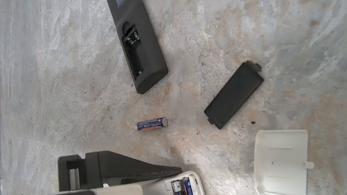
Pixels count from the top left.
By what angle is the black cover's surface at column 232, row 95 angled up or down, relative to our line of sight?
10 degrees up
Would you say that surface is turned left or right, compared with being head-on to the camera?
left
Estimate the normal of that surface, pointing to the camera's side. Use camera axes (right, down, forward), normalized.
x=-0.58, y=-0.14, z=-0.80
